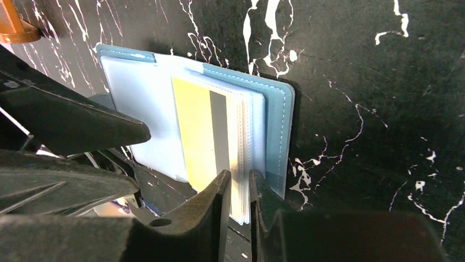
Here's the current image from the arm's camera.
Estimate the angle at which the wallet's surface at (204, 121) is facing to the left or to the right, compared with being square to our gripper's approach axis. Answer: left by 41 deg
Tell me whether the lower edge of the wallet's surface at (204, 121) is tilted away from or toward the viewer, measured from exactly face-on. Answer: away
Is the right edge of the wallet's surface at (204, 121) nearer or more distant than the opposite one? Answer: nearer
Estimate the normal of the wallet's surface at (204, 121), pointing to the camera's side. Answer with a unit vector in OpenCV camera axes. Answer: [-0.68, 0.38, -0.64]
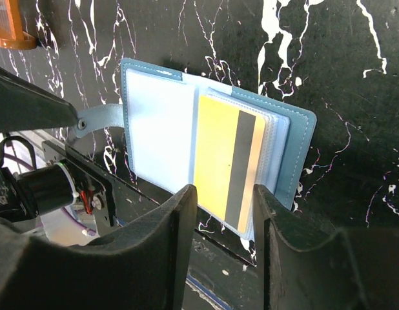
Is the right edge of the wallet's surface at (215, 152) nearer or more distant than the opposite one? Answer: nearer
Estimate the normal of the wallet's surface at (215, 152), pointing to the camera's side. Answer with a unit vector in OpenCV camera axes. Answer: [-0.71, 0.26, -0.66]
